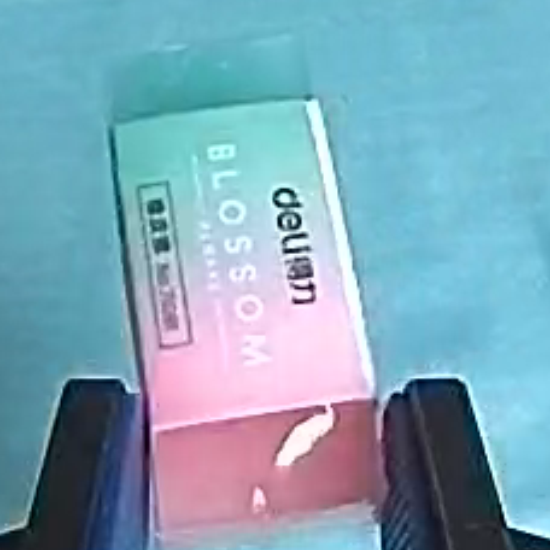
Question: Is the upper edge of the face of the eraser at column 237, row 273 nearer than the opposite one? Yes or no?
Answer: No

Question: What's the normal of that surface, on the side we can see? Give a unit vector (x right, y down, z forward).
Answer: [0.02, -0.51, -0.86]

